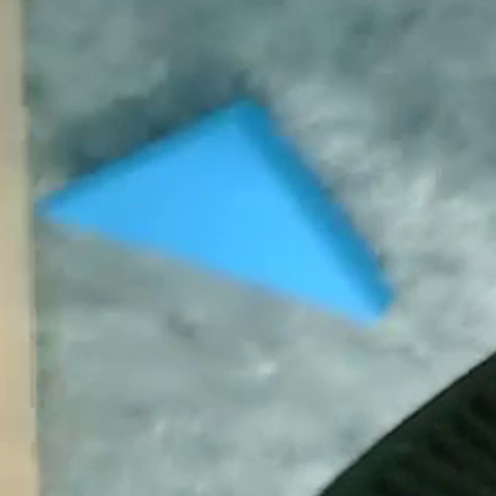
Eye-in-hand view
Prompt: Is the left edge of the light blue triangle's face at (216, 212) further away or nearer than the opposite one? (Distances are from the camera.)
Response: Further away.

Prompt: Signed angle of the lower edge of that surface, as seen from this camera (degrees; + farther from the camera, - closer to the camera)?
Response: 33

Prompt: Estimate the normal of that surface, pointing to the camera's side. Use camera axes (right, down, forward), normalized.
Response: x=-0.41, y=0.52, z=-0.75

